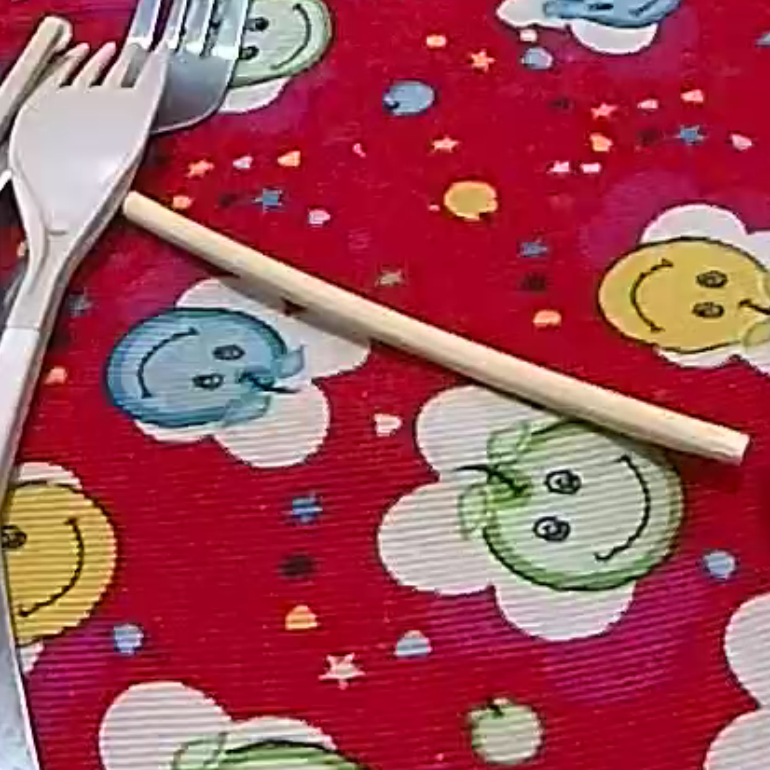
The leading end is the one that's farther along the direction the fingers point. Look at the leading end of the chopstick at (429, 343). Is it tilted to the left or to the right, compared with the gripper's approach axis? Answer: left
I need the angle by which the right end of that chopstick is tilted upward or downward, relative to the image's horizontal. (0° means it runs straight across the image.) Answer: down by 22°
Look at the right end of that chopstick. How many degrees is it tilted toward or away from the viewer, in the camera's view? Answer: toward by 24°
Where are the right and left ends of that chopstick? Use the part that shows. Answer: (744, 457) and (122, 205)
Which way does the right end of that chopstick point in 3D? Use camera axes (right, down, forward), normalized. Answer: [0.84, 0.39, -0.39]
